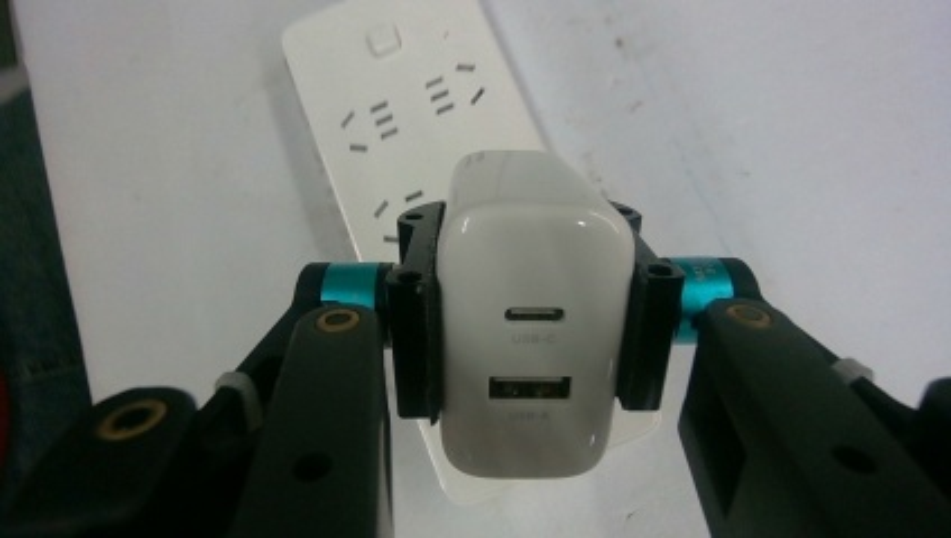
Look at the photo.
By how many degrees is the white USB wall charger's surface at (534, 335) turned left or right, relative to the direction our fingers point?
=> left by 2°
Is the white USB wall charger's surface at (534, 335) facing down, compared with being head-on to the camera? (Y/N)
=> Y
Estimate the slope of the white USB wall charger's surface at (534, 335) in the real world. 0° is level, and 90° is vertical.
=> 27°
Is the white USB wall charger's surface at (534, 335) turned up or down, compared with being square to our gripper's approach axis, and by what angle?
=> down by 2°
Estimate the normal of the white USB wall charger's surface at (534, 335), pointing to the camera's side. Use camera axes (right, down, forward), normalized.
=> [-0.03, 0.32, -0.95]
